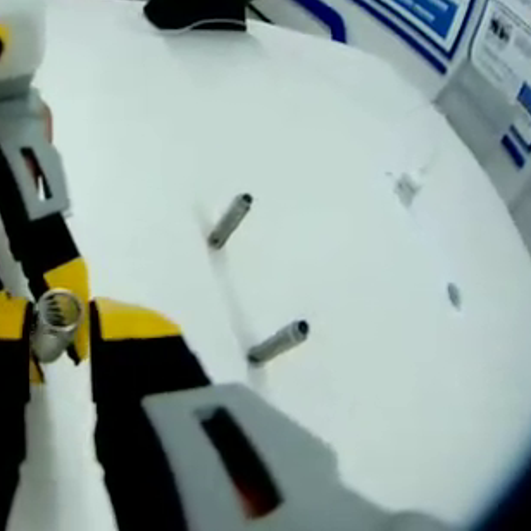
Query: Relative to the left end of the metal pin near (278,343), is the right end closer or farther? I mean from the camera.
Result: Closer
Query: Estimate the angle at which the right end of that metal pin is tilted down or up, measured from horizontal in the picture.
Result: 30 deg up
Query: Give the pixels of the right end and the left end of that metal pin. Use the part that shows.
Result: (308,325) and (248,360)
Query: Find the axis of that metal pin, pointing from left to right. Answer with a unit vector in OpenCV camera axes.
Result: (0.52, -0.49, -0.70)
